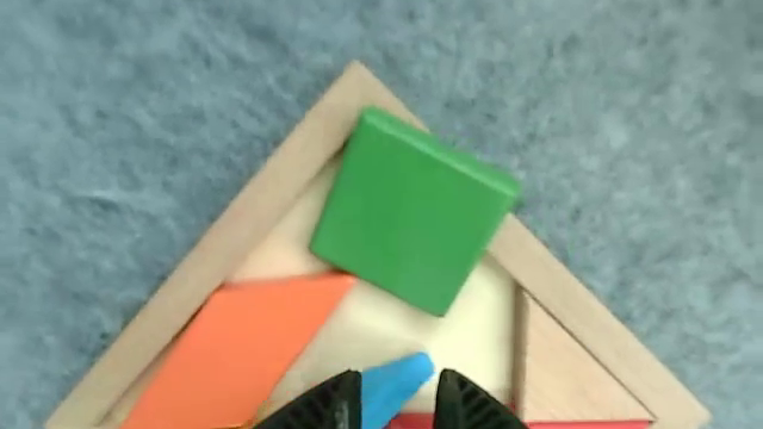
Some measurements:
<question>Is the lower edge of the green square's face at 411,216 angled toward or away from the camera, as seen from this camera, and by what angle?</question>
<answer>away by 22 degrees</answer>
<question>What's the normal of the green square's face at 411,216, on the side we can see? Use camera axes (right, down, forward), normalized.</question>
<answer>x=-0.17, y=0.38, z=-0.91</answer>
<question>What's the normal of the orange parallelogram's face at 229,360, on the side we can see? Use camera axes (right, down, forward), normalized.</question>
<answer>x=-0.01, y=0.12, z=-0.99</answer>
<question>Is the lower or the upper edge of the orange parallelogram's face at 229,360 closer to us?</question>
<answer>upper</answer>
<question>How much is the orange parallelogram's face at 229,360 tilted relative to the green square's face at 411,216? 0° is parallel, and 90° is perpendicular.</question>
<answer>18 degrees</answer>
